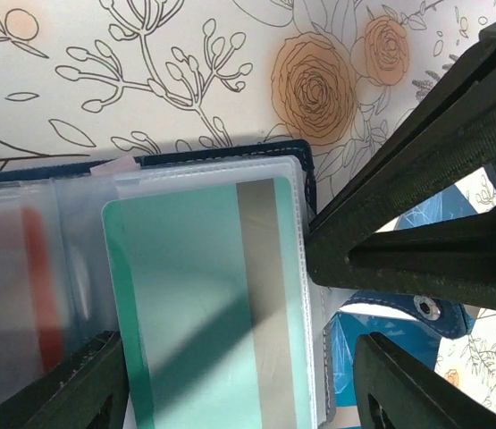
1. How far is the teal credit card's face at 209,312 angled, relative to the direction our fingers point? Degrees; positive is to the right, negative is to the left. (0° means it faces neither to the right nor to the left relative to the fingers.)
36
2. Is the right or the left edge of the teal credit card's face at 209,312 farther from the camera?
Right
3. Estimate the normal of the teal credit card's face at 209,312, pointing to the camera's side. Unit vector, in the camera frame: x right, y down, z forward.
x=0.57, y=0.05, z=-0.82
